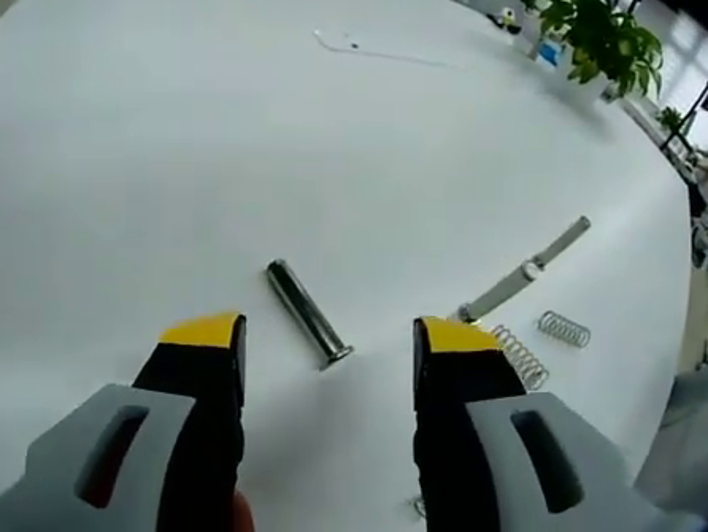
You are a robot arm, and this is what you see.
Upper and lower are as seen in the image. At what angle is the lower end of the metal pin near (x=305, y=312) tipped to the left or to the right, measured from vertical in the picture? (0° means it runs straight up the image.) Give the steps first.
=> Ends: lower (x=341, y=359); upper (x=271, y=263)
Result: 37 degrees right
